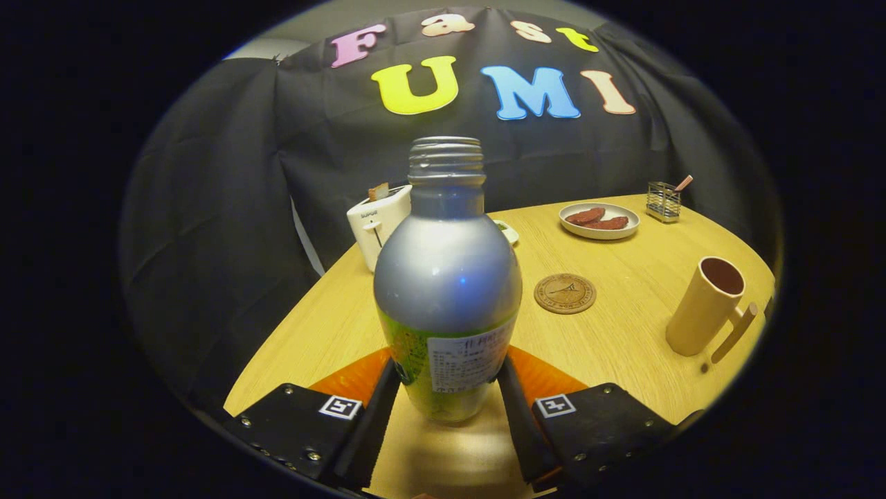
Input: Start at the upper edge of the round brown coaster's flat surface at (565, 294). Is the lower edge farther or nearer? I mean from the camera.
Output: Nearer
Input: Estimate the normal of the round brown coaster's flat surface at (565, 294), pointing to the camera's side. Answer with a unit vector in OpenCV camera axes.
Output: (-0.24, -0.88, -0.41)
